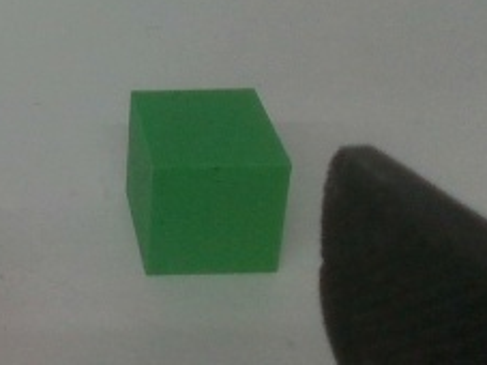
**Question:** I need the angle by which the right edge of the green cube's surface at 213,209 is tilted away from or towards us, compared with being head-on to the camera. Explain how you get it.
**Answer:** Normal (right, down, forward): (0.22, 0.59, -0.77)
Result: Away by 14°

